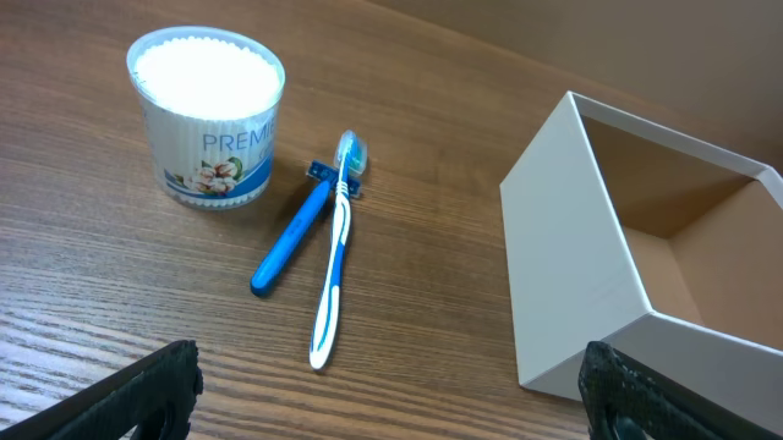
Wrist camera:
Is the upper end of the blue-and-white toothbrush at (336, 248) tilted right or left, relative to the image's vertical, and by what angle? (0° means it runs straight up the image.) 8 degrees right.
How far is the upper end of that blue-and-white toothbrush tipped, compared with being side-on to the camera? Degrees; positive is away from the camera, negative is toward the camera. 35
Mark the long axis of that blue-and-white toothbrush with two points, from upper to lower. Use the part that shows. (352, 131) and (320, 370)
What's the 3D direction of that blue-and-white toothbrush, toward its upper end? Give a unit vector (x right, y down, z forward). [0.03, -0.80, 0.60]
